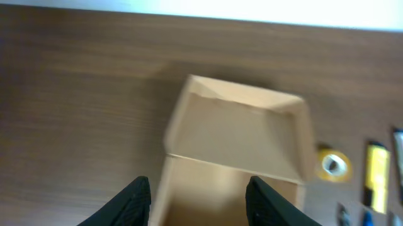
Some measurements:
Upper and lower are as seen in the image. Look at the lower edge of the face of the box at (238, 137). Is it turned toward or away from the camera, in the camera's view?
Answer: Toward the camera
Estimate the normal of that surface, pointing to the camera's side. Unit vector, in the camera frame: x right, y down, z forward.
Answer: (0.07, -0.65, -0.75)
